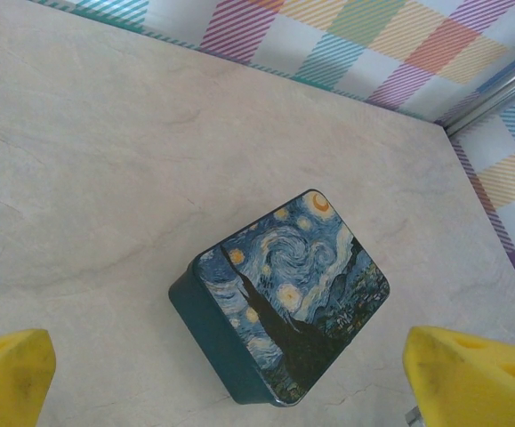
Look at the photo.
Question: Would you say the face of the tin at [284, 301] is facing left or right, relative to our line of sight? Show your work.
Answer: Normal (right, down, forward): [0.48, -0.45, -0.75]
Result: right

